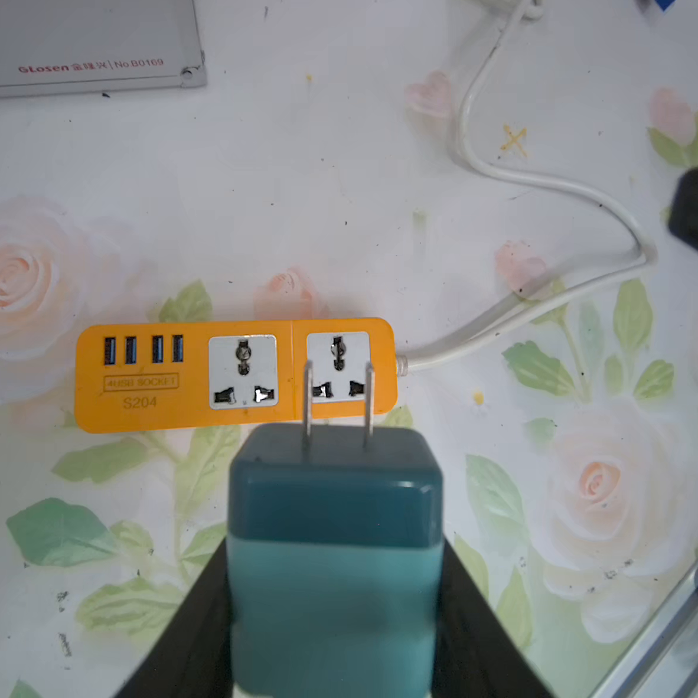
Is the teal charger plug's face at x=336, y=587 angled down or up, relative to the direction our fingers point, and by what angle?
up by 26°
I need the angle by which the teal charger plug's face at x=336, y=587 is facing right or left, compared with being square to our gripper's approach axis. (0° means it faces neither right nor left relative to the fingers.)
left by 3°
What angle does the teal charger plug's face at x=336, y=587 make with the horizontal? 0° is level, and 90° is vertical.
16°
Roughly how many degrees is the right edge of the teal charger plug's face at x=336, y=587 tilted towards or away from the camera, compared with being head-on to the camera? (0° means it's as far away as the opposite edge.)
towards by 3°
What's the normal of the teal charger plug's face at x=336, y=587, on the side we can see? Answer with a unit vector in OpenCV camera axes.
x=-0.01, y=0.06, z=-1.00
